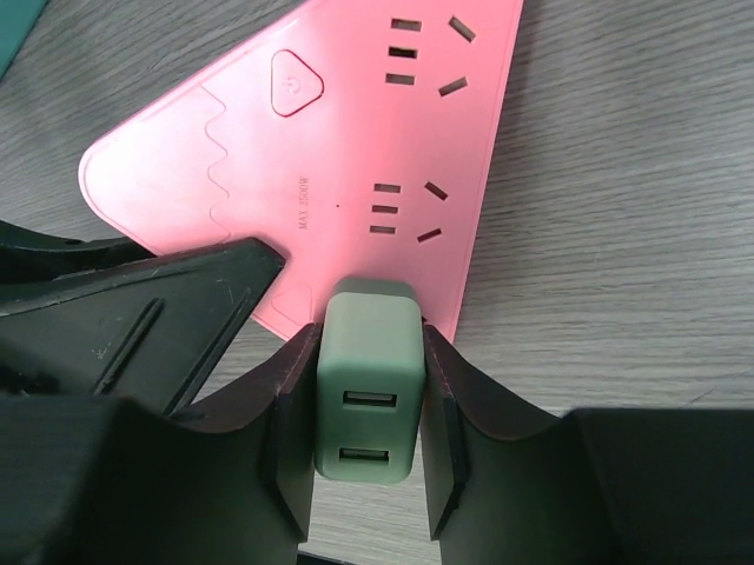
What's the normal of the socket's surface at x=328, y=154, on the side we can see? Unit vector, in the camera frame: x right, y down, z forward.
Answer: x=0.03, y=0.44, z=-0.90
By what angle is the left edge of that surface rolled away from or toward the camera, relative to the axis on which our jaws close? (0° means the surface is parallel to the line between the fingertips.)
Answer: Toward by 2°
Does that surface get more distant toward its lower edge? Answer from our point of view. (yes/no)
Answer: Yes
